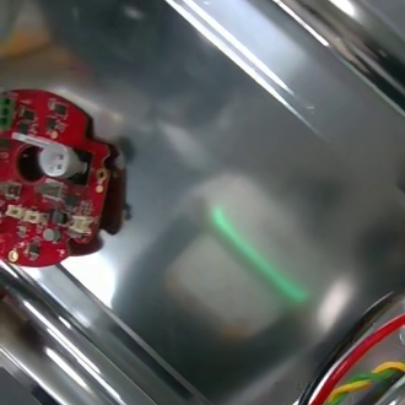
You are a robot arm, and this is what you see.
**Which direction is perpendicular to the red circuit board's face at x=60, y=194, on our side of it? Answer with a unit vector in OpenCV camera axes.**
(-0.38, -0.08, -0.92)

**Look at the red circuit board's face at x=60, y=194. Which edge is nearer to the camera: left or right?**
right

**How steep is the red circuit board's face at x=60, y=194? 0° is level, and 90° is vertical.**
9 deg

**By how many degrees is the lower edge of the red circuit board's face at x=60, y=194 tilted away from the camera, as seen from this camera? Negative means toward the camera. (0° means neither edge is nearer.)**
-5

